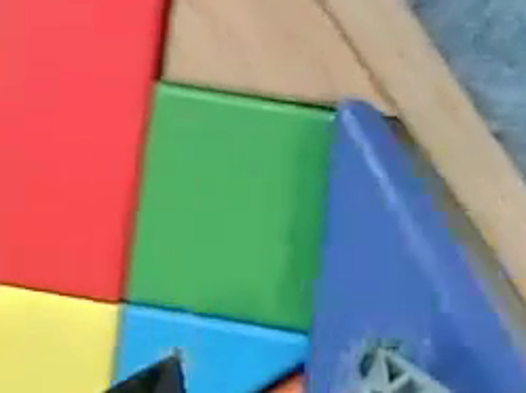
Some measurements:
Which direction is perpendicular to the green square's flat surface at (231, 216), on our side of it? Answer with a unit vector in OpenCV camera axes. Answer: x=-0.04, y=0.24, z=-0.97
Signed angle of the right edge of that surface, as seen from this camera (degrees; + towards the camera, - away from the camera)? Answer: 4
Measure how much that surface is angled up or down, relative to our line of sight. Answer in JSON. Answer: {"direction": "down", "degrees": 15}
